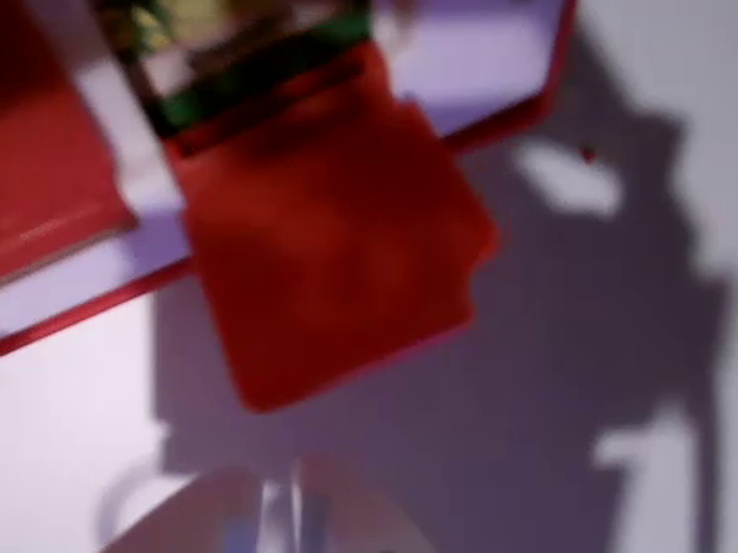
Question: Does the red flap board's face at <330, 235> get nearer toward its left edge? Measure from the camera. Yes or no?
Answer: no

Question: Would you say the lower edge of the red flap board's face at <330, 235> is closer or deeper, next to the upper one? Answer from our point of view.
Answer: closer

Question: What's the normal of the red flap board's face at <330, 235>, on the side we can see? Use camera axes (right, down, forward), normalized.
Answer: x=-0.13, y=-0.59, z=-0.80

